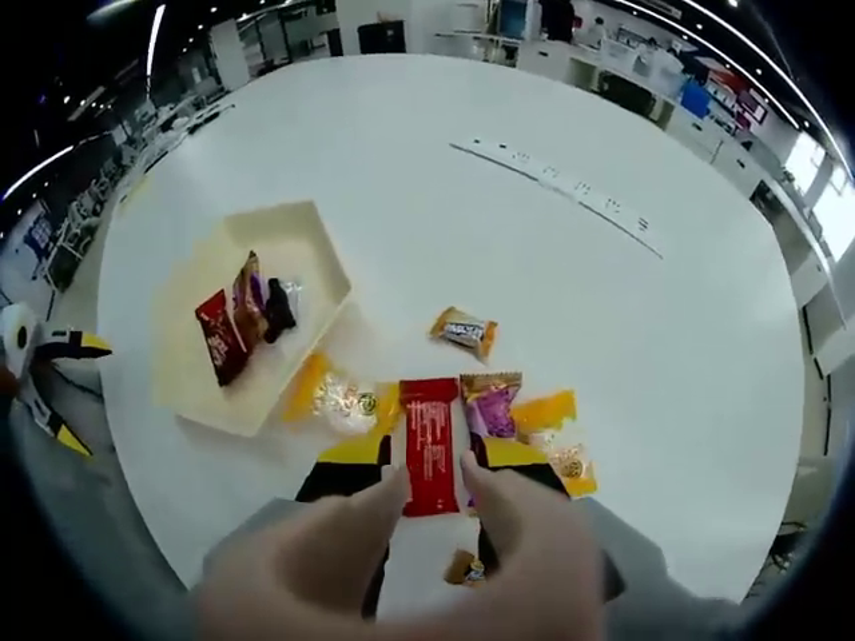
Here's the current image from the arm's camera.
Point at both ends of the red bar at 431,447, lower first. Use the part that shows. 435,515 and 426,379
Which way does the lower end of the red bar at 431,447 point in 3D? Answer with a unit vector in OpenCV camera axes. x=0.06, y=0.90, z=-0.43
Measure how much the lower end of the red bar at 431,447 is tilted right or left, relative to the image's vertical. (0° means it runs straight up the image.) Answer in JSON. {"direction": "right", "degrees": 4}
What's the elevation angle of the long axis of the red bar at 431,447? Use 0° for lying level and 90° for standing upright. 2 deg
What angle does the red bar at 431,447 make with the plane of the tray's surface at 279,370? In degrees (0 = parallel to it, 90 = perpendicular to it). 2 deg
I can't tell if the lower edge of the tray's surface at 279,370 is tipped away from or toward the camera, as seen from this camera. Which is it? Toward
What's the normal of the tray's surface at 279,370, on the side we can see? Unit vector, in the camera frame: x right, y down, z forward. x=-0.03, y=-0.47, z=-0.88
